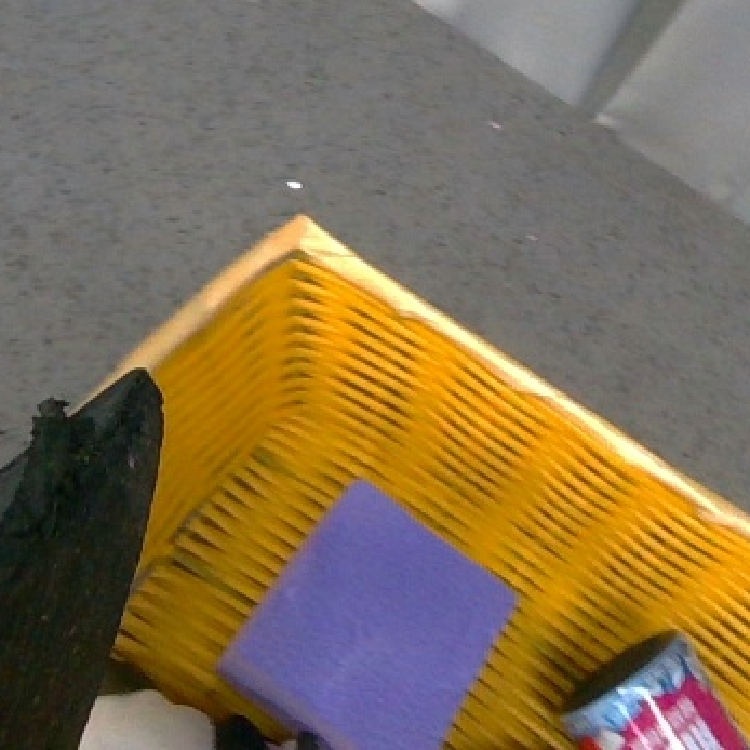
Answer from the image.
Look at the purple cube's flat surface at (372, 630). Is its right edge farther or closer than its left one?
farther
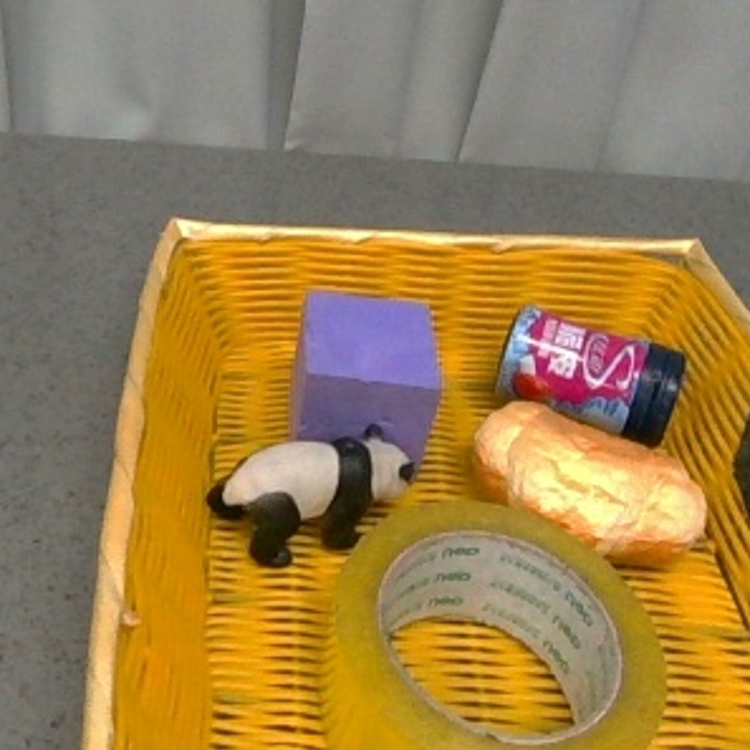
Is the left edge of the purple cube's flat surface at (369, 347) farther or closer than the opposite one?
closer
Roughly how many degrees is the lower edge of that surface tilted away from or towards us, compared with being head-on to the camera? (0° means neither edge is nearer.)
towards by 48 degrees
